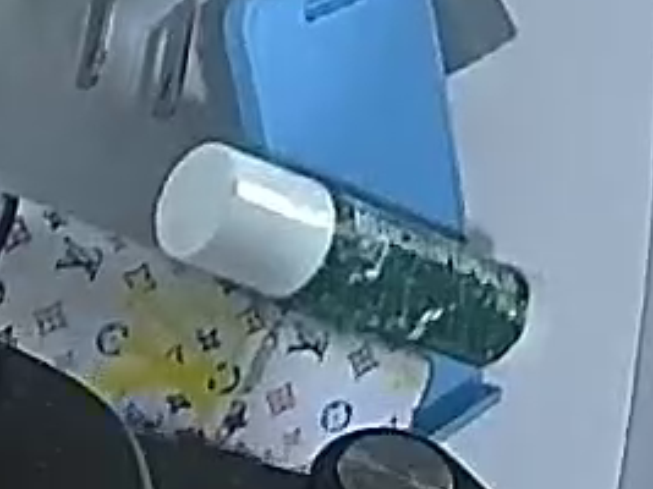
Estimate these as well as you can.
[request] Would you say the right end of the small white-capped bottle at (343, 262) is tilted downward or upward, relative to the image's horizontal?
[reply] Down
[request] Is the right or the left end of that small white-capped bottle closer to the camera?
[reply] Left
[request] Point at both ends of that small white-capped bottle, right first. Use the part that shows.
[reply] (525, 331) and (161, 189)
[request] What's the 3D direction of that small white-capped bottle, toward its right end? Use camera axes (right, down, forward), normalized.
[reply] x=0.75, y=0.31, z=0.59
